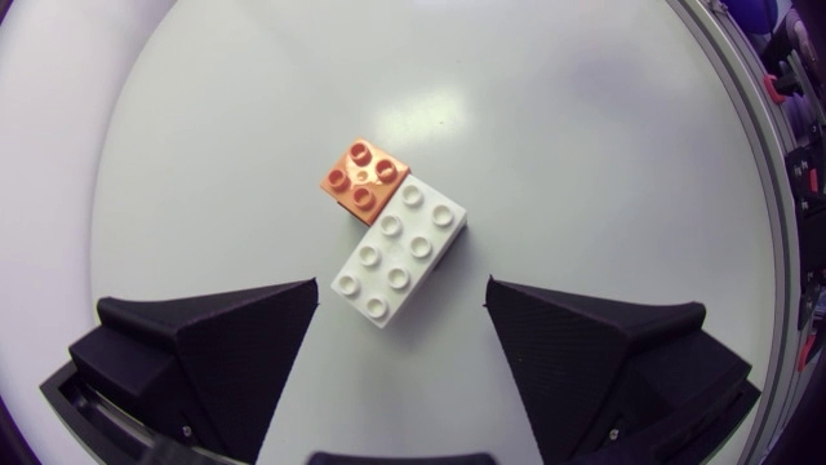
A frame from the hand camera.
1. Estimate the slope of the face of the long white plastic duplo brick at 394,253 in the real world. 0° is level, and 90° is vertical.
5°
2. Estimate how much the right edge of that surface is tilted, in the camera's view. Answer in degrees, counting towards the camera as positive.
9
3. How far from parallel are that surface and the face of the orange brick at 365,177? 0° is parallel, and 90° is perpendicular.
1°
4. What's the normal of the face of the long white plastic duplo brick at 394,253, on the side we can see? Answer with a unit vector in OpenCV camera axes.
x=-0.10, y=-0.11, z=-0.99
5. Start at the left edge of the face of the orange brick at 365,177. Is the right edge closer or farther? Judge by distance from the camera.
Closer
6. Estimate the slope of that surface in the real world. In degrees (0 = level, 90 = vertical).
5°
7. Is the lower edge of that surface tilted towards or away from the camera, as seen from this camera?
Towards
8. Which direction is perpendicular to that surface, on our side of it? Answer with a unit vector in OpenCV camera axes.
x=-0.09, y=-0.12, z=-0.99
